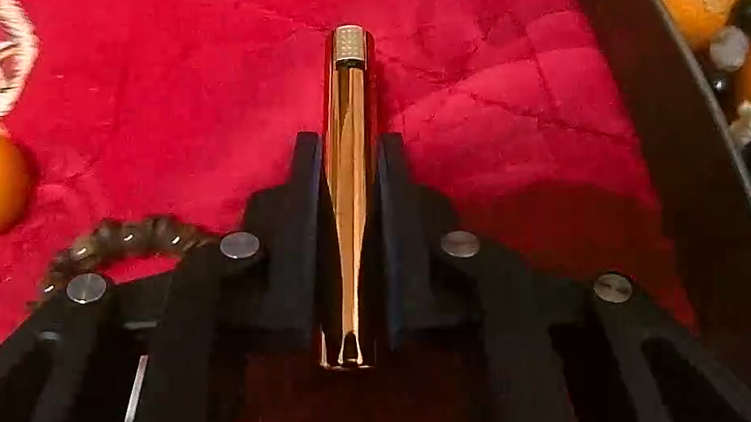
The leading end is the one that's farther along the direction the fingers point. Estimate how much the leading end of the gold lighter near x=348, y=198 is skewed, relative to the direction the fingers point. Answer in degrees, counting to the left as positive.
0

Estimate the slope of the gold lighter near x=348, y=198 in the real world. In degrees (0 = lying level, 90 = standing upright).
5 degrees

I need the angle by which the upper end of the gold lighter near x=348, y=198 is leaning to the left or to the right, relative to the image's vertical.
0 degrees

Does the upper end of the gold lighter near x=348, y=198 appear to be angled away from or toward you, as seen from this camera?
away

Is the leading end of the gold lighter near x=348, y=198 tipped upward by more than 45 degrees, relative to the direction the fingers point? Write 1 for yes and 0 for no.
0

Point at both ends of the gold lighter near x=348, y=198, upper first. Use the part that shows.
x=348, y=25 and x=349, y=369

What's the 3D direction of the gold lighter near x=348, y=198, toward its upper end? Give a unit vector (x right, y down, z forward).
(-0.03, -0.93, 0.37)

